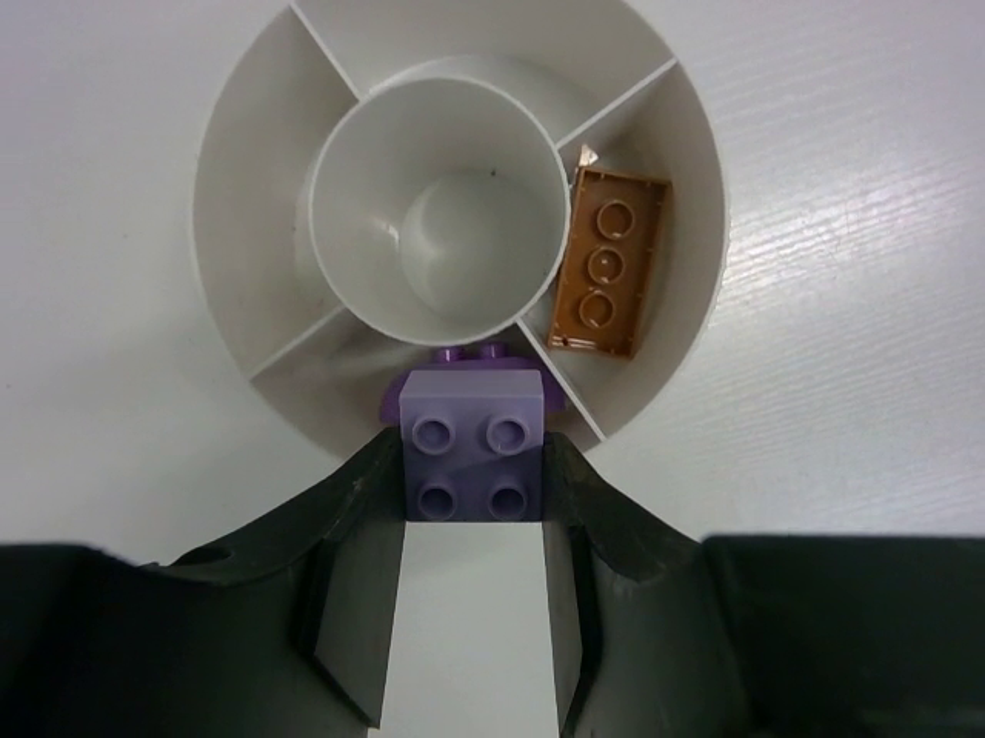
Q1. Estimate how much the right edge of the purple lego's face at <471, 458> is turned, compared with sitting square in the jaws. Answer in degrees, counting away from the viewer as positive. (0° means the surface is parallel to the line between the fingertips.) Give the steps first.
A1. Normal (right, down, forward): [-0.04, 0.17, -0.98]
Line between the fingertips: [1.00, -0.01, -0.01]
Result: -2

